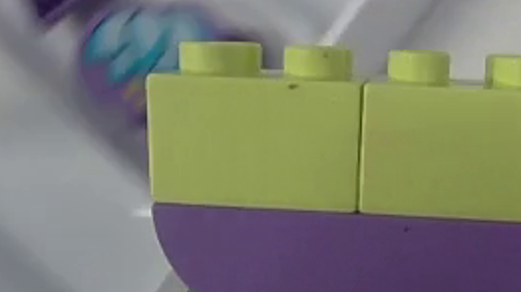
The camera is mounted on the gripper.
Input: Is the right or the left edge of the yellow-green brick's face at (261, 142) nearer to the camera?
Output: the right edge
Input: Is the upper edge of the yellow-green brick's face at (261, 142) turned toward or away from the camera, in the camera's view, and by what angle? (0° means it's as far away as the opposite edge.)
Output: 8 degrees toward the camera
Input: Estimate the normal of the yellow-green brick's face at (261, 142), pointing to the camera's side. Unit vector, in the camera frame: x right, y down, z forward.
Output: (-0.20, 0.15, -0.97)
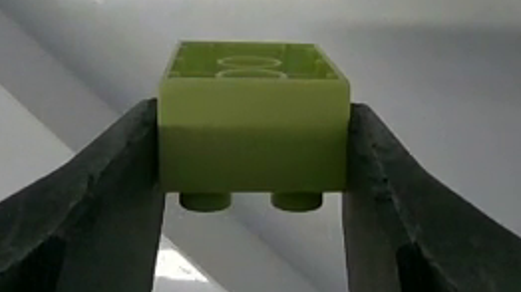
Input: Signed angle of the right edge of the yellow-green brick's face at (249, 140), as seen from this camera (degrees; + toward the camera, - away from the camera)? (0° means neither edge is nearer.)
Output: 5
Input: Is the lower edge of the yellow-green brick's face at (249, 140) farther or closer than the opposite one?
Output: farther
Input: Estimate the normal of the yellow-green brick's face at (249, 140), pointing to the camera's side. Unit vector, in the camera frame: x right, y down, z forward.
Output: (-0.06, 0.31, -0.95)
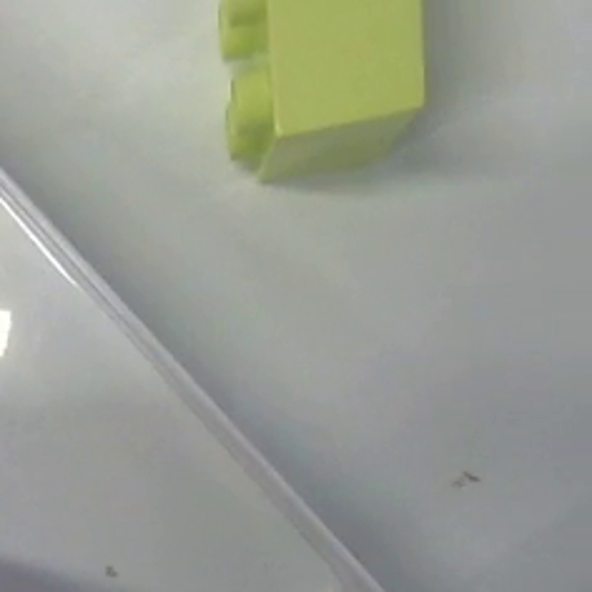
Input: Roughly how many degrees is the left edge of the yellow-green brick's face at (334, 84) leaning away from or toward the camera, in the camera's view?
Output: 3 degrees toward the camera
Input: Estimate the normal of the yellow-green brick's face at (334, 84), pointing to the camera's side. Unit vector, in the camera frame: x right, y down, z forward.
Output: (0.04, -0.06, -1.00)
